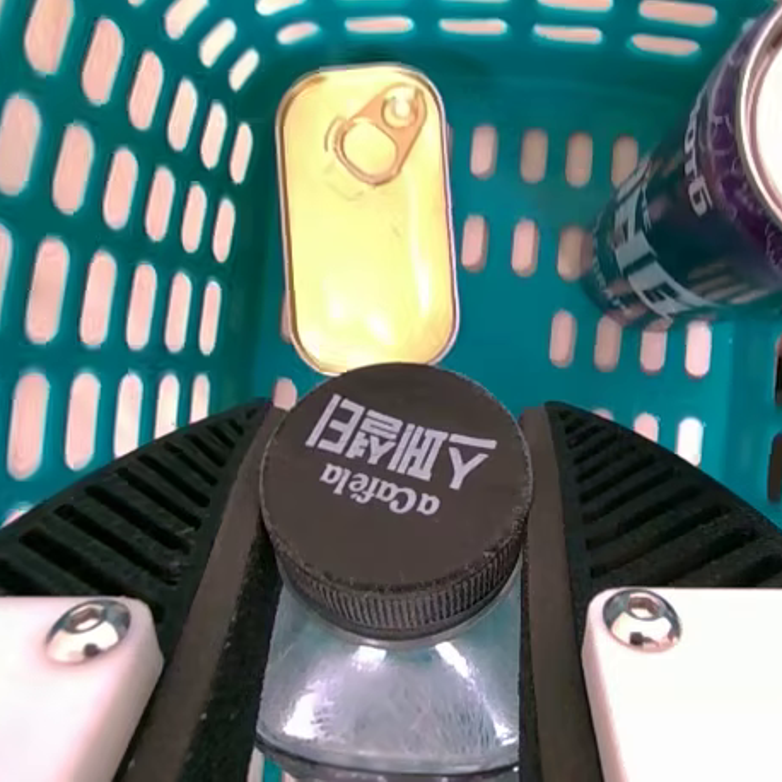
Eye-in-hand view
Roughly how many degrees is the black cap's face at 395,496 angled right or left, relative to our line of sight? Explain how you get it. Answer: Normal (right, down, forward): [-0.07, -0.63, -0.78]
Result: Left by 4°.
